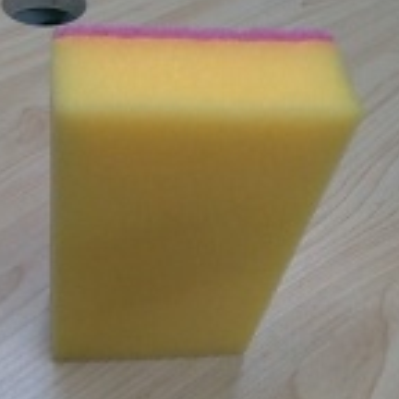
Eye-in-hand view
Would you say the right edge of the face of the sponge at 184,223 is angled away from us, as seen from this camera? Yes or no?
yes
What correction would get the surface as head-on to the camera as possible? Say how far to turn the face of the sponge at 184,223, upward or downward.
turn it up by 49 degrees
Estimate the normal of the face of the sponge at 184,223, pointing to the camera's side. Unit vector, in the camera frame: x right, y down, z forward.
[0.19, 0.72, -0.67]
